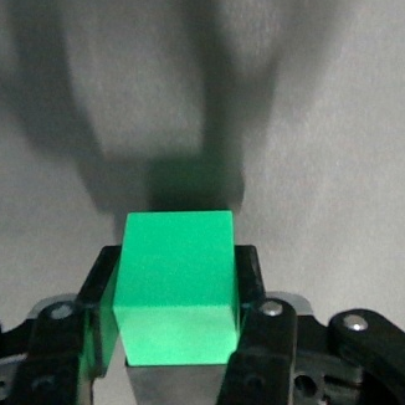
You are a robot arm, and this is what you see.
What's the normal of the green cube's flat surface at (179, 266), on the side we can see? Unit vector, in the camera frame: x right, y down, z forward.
(0.00, -0.69, -0.72)
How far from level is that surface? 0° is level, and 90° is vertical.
89 degrees.
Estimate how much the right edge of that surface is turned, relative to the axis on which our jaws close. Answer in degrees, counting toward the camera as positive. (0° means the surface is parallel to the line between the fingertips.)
-2
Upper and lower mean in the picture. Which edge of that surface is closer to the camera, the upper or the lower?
Lower.
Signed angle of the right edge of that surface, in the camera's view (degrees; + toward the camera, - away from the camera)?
2
